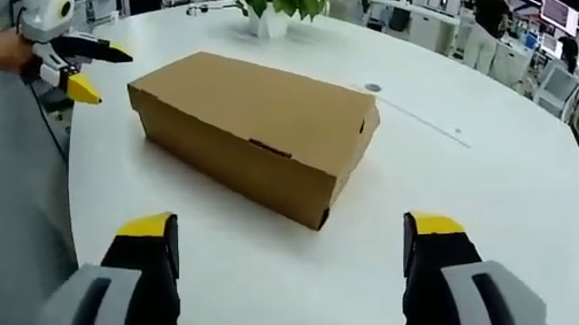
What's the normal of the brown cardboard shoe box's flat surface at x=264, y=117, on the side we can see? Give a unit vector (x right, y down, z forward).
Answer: (0.06, -0.71, -0.70)
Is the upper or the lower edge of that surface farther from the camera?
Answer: Upper.
